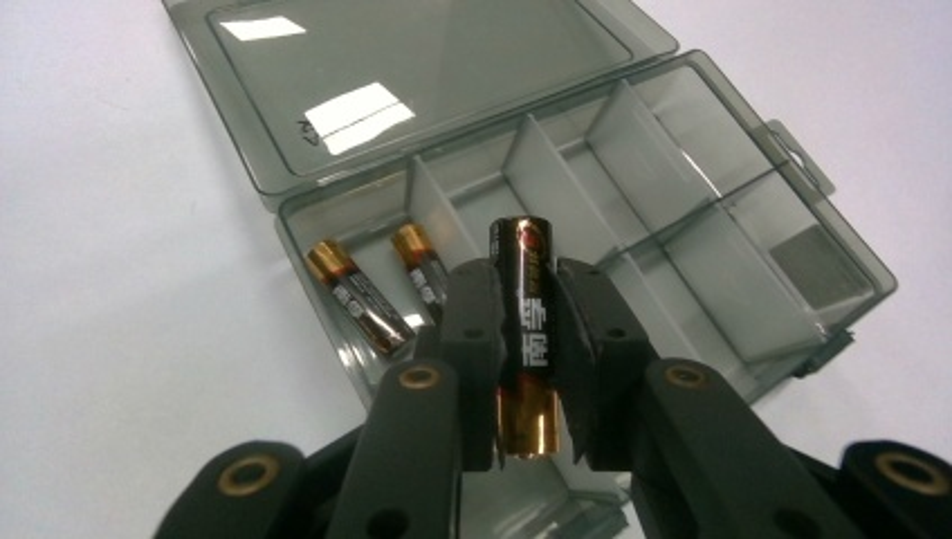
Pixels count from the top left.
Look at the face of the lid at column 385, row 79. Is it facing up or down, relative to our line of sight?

Up.

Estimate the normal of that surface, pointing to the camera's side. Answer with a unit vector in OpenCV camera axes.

x=0.19, y=-0.37, z=-0.91

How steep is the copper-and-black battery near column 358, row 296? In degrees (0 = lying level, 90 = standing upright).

4°.

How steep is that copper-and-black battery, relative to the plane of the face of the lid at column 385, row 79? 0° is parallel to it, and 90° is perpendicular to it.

5°.

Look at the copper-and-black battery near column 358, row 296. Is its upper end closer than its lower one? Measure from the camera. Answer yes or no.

No.

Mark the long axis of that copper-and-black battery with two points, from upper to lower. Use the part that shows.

column 315, row 245 and column 401, row 346

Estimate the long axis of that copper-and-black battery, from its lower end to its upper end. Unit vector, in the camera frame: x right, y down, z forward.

x=-0.66, y=-0.75, z=0.07

